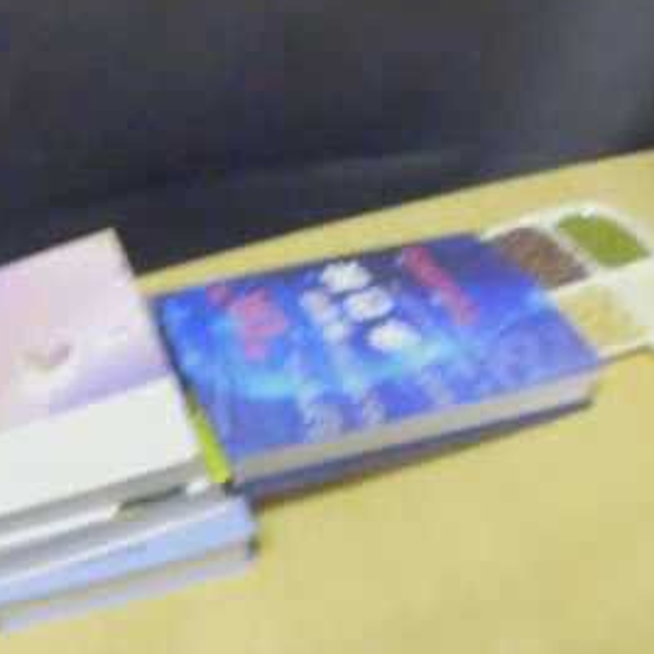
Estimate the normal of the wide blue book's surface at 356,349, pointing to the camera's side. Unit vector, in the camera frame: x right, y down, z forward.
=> x=0.02, y=-0.78, z=-0.62
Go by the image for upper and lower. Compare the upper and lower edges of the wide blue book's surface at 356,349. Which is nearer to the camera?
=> Lower.
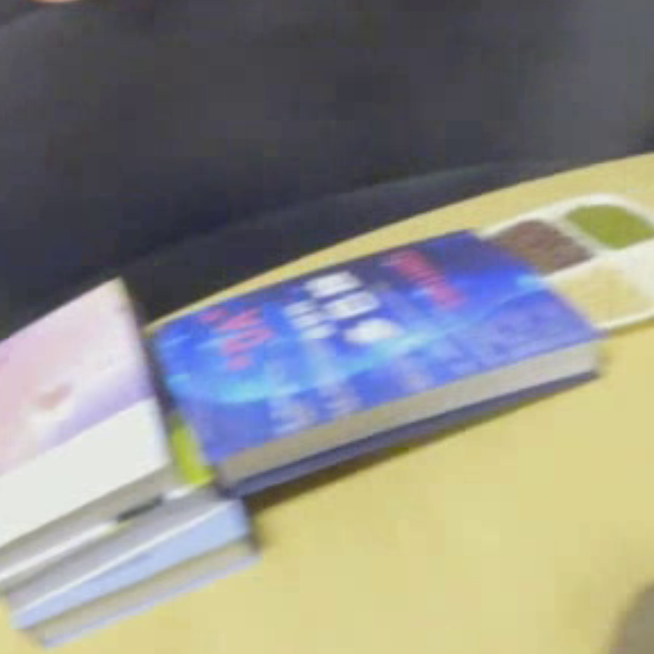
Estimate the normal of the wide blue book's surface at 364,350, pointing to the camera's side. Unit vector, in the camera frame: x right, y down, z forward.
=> x=-0.22, y=-0.79, z=-0.58
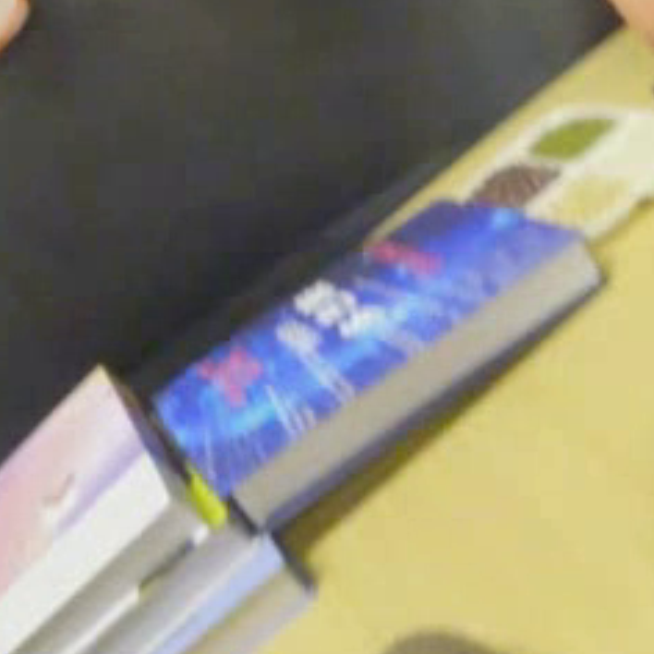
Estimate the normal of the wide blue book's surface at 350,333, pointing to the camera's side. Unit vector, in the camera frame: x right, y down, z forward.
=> x=-0.53, y=-0.76, z=-0.38
